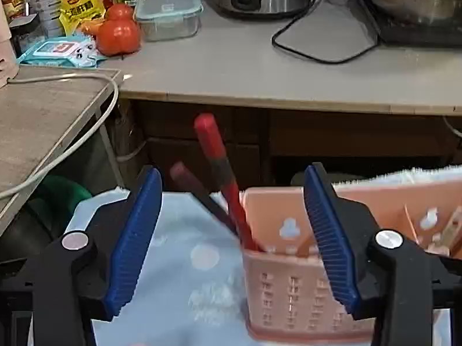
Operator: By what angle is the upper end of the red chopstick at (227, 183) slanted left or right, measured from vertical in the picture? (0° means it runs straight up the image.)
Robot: left by 20°
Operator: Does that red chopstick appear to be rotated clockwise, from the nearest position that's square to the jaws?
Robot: nope
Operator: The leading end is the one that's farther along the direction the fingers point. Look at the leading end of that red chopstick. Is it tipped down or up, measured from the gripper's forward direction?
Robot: down
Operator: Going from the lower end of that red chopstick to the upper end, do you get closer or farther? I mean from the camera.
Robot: closer
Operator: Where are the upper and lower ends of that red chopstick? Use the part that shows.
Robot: (202, 113) and (253, 253)
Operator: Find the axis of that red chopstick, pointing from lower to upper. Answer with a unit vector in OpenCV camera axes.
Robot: x=-0.22, y=-0.67, z=-0.71
